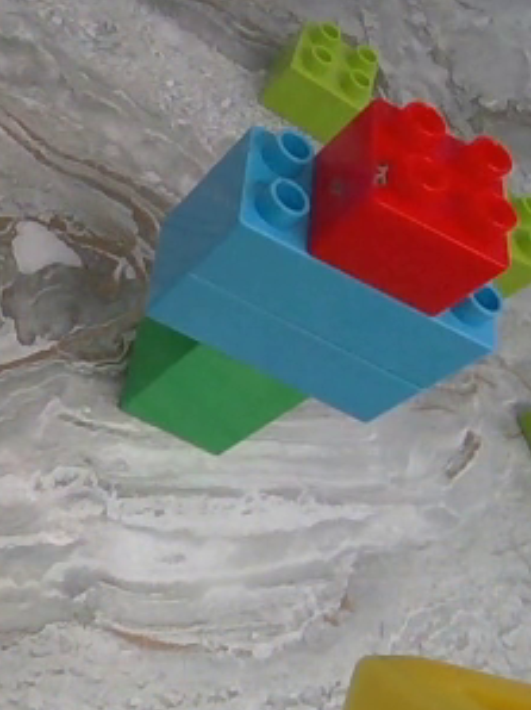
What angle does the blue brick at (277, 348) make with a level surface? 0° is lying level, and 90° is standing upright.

6 degrees

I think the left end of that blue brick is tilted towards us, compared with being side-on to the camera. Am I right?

Yes

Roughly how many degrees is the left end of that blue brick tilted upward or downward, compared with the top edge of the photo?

26 degrees up

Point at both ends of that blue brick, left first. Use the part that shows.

(158, 289) and (407, 413)

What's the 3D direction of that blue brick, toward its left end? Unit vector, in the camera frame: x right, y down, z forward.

[-0.84, -0.45, -0.30]

